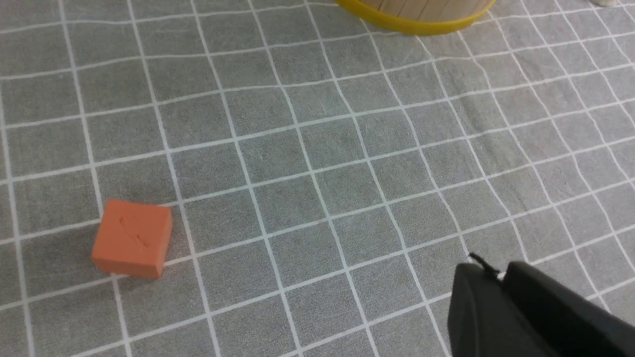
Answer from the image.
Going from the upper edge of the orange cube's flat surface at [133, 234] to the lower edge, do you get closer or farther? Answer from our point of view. closer
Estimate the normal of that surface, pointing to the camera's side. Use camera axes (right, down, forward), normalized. x=0.26, y=-0.38, z=-0.89
